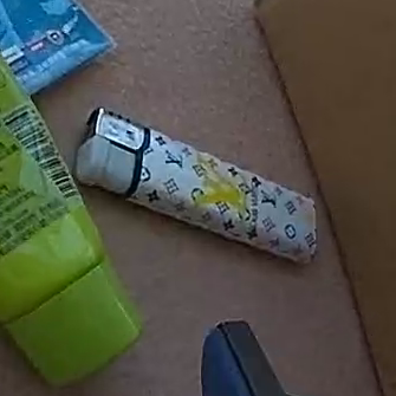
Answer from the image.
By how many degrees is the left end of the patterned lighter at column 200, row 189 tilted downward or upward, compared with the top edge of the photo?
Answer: 23 degrees up
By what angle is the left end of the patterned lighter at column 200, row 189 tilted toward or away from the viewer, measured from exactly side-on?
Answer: 30 degrees toward
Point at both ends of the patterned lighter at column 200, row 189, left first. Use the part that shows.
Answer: column 80, row 138 and column 320, row 239
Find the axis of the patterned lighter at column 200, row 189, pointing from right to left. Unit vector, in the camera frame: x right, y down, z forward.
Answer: x=-0.81, y=-0.33, z=-0.49
